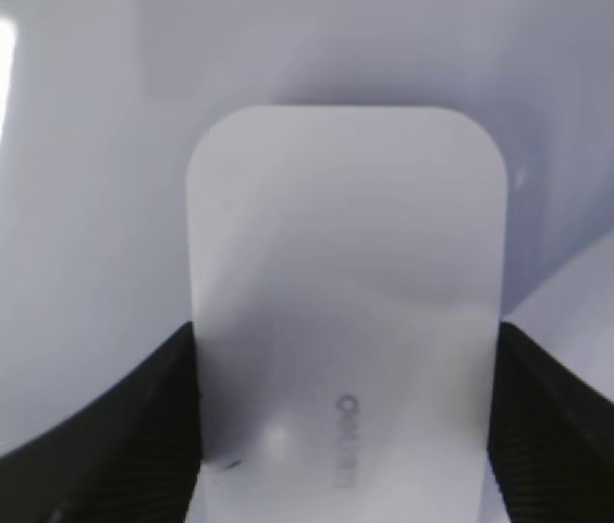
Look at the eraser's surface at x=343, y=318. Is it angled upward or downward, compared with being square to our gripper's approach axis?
up
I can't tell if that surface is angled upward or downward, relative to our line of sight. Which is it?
down
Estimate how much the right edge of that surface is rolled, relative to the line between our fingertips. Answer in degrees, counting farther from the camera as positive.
-1
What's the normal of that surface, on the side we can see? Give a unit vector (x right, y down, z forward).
x=-0.06, y=0.23, z=-0.97
